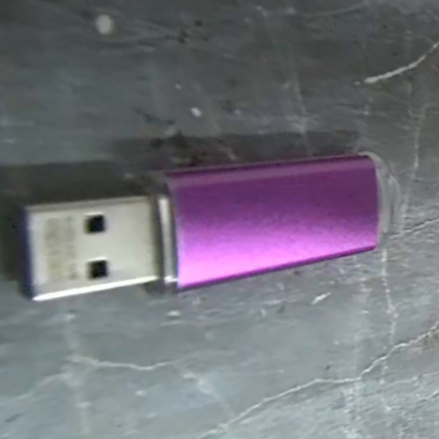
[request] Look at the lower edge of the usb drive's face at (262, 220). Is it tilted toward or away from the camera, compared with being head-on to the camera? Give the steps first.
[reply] Normal (right, down, forward): (0.46, 0.13, -0.88)
Result: Away.
